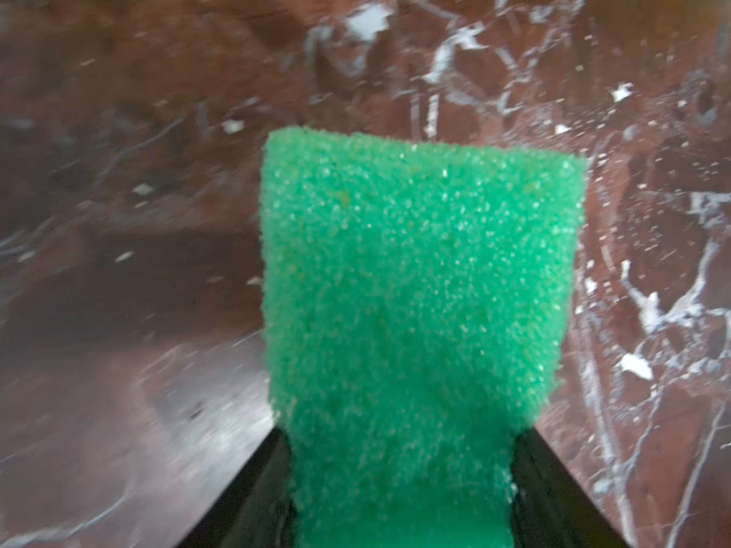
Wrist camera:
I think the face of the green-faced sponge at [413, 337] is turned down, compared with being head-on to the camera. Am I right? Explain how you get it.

Normal (right, down, forward): (-0.05, 0.27, -0.96)
Result: Yes

